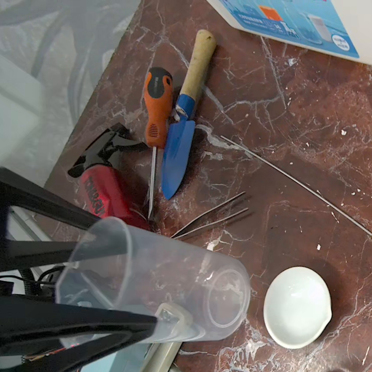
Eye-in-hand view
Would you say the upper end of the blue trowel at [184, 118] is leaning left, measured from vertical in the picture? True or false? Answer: False.
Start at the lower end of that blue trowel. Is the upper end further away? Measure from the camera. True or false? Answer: True.
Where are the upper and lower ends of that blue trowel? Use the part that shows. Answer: [206, 30] and [165, 198]
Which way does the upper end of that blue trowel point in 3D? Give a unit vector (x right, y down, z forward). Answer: (0.26, -0.95, 0.14)
